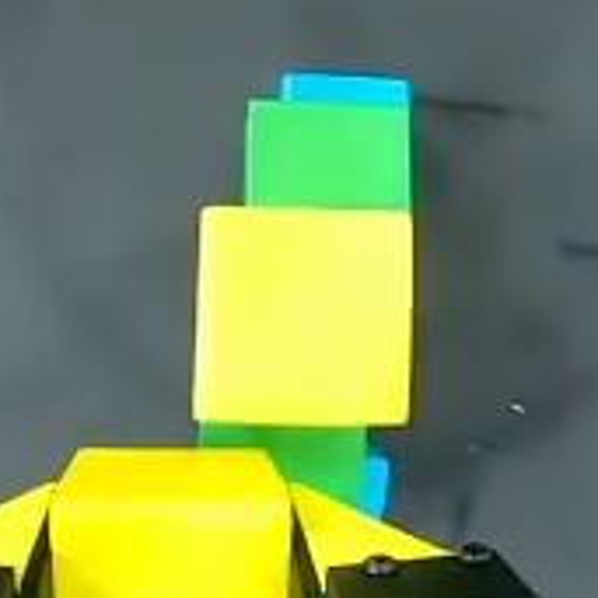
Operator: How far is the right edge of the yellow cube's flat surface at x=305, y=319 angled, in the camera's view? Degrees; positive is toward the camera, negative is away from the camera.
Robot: -6
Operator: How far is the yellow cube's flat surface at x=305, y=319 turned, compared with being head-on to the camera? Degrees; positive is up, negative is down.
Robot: 0
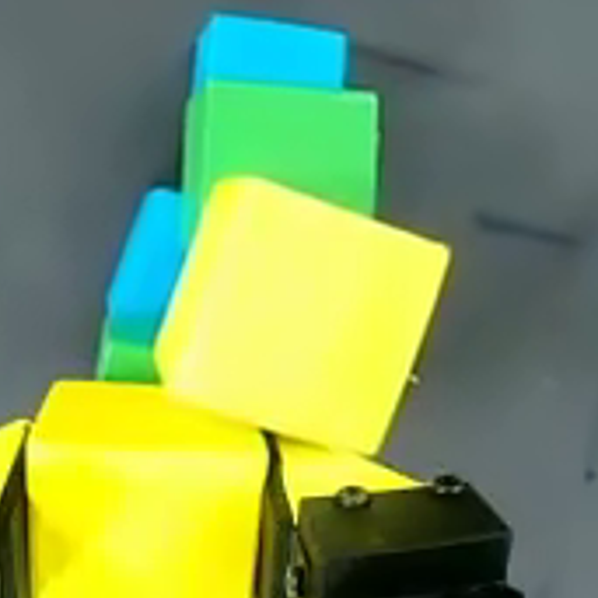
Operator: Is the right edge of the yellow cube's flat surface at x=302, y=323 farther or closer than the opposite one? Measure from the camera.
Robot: farther
